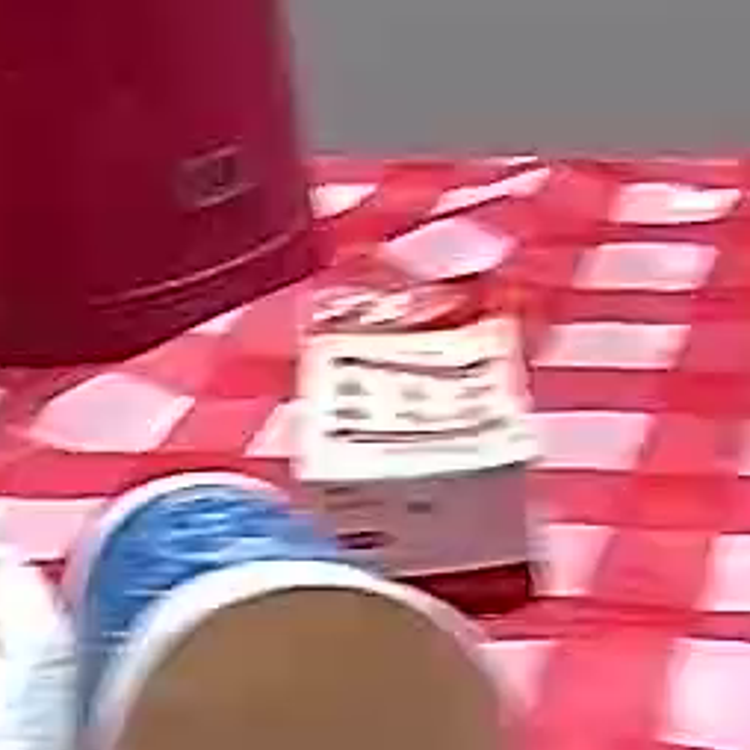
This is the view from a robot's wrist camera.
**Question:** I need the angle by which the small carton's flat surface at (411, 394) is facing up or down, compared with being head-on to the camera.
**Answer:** up by 65°

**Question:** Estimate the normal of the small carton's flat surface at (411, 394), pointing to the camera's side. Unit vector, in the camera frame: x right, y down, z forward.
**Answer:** x=-0.08, y=-0.91, z=-0.41

